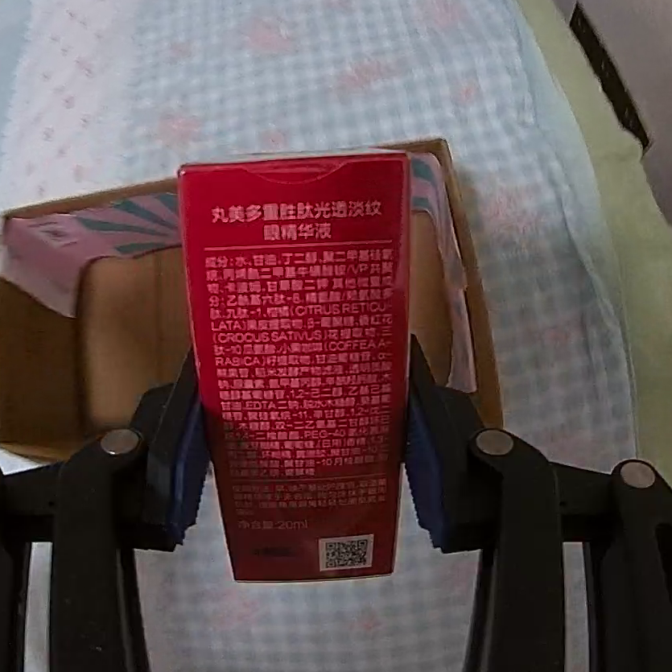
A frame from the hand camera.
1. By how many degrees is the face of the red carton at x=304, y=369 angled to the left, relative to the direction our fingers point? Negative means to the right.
1
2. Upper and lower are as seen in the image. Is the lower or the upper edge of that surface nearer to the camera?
Upper.
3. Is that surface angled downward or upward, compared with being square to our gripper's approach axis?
Up.
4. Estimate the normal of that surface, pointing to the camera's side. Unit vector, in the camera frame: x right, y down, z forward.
[0.06, 0.33, -0.94]
